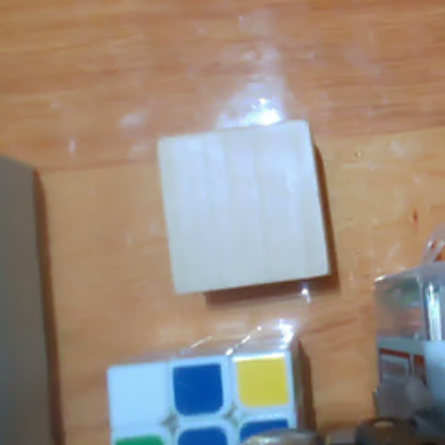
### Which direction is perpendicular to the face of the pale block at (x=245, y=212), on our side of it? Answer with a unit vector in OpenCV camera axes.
x=-0.13, y=-0.06, z=-0.99

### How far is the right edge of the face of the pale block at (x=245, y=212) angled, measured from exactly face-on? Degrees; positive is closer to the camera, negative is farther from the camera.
6

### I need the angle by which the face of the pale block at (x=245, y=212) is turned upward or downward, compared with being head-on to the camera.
4 degrees up

